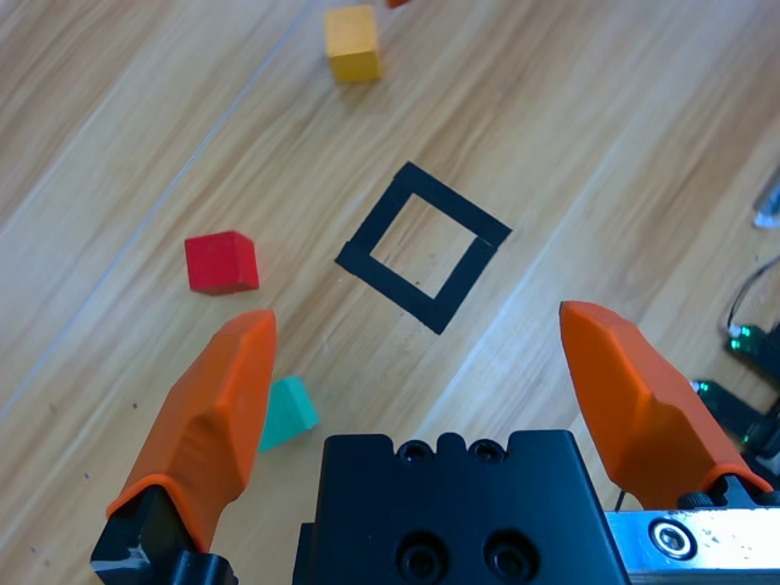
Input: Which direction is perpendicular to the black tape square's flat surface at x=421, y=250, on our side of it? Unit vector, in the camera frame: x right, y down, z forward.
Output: x=-0.07, y=-0.13, z=-0.99
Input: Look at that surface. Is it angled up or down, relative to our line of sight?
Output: Up
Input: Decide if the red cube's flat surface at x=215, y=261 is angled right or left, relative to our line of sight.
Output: Left
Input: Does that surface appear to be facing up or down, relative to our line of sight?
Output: Up
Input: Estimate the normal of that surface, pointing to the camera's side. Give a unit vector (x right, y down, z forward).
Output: x=-0.09, y=-0.14, z=-0.99
